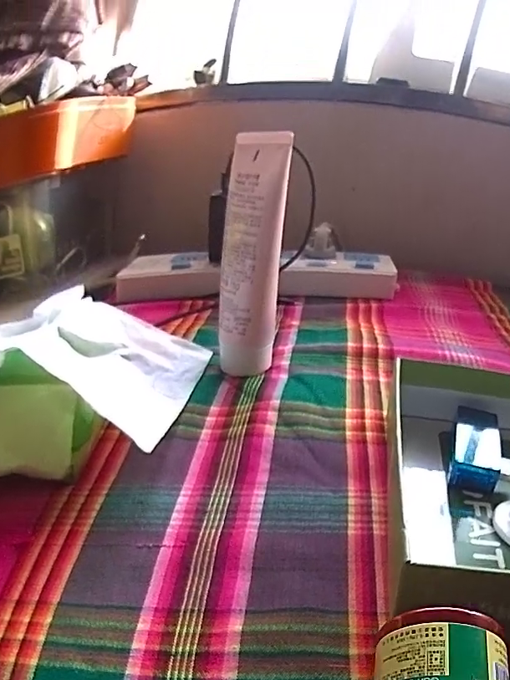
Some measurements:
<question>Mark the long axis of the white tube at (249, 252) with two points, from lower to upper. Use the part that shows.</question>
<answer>(245, 376) and (263, 131)</answer>
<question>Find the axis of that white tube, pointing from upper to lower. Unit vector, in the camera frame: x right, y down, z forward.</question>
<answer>x=0.00, y=0.95, z=0.32</answer>
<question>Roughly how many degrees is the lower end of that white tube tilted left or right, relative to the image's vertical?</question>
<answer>4° left</answer>
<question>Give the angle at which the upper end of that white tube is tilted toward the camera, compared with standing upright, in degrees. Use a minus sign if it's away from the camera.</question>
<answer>-5</answer>
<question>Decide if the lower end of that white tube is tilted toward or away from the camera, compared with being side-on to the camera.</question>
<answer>Away</answer>
